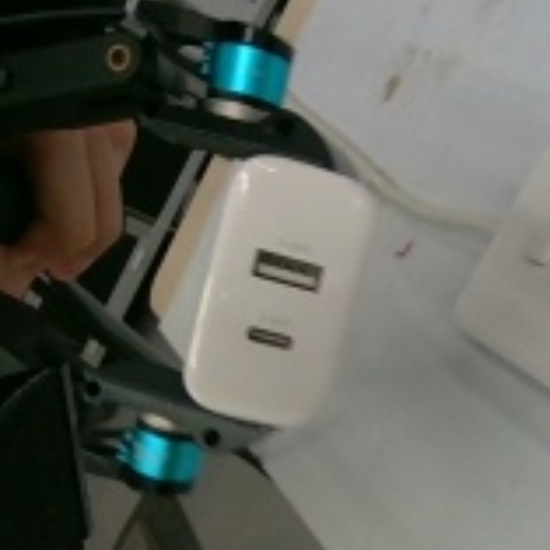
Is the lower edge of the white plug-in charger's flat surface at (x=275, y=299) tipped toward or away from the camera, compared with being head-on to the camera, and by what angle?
away from the camera by 8°
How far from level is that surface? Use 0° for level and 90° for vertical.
61°
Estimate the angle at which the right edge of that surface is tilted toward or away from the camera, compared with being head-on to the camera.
0°
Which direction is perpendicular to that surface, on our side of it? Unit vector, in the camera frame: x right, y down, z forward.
x=-0.01, y=0.10, z=-0.99
